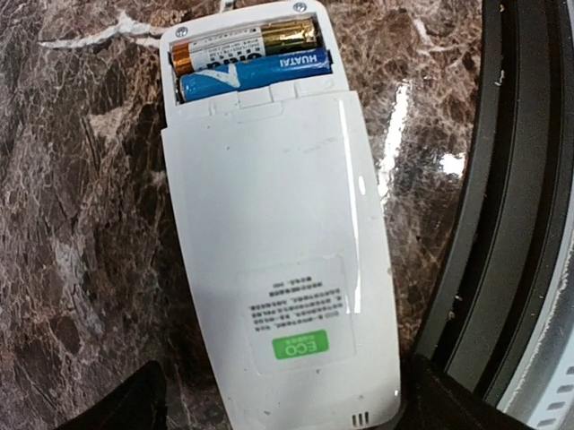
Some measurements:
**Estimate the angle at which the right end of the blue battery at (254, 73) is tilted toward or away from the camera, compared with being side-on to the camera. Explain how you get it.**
Ends: right (330, 61); left (180, 91)
Axis, left to right (right, down, forward): (0.98, -0.17, -0.03)
Result: 3 degrees toward

